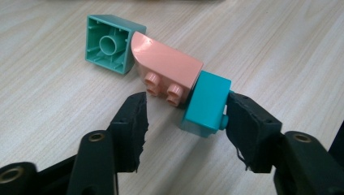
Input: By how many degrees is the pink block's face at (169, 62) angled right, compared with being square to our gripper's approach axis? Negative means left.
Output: 3
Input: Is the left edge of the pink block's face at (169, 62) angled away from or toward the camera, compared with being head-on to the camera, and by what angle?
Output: 2° toward the camera.
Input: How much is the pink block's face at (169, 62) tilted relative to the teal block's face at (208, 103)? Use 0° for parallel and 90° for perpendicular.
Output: 4°.
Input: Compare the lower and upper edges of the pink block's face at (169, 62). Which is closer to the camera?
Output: The lower edge.
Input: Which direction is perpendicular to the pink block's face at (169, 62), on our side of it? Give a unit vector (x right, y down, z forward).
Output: [0.05, -0.31, -0.95]
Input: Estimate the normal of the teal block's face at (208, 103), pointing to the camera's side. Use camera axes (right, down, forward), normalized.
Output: [0.11, -0.32, -0.94]
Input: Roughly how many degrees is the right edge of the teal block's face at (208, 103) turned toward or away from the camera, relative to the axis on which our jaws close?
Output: 7° away from the camera.
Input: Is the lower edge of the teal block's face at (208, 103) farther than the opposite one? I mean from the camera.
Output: No.
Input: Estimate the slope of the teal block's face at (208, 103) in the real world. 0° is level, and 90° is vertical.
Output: 4°.
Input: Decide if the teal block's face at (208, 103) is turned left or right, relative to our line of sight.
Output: Right.
